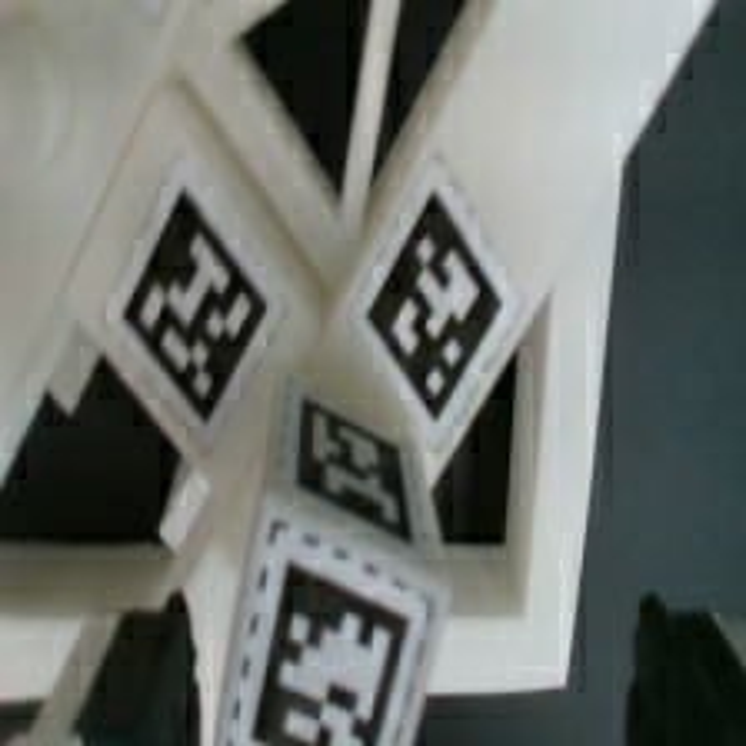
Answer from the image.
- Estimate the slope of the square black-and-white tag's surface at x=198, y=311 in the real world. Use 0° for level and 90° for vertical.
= 1°.
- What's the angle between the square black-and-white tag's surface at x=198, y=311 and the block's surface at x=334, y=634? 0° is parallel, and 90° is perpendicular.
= 1°.
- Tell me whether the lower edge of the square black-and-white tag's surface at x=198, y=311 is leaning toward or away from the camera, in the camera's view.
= Away.
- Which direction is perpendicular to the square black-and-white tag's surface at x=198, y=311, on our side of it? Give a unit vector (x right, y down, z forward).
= x=0.07, y=0.35, z=-0.94
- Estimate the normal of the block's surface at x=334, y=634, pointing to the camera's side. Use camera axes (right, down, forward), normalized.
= x=0.07, y=0.37, z=-0.93
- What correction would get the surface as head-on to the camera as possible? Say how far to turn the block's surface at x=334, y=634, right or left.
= Turn it left by 1°.
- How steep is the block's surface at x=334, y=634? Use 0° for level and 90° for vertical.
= 2°.
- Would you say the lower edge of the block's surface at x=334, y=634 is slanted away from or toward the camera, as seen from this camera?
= Away.
